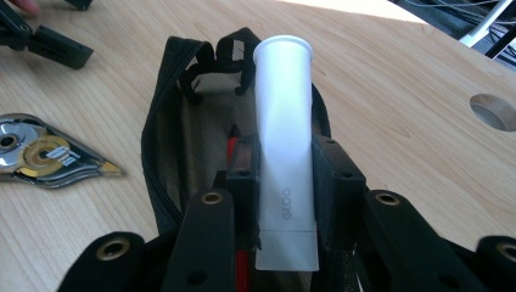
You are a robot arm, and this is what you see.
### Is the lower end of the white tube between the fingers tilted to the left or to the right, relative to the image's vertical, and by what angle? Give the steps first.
Ends: lower (289, 270); upper (283, 35)
Result: right by 2°

